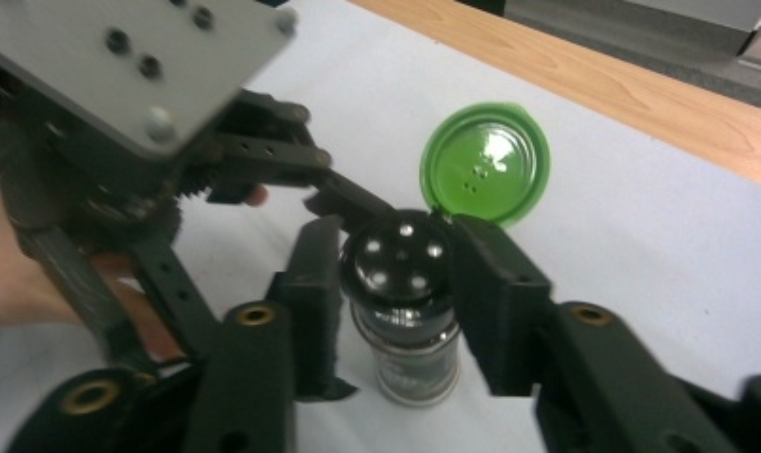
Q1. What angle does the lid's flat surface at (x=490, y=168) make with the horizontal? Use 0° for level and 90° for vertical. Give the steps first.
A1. Normal (right, down, forward): (-0.36, 0.11, -0.93)
Up: (-0.10, -0.58, -0.81)
Result: 44 deg

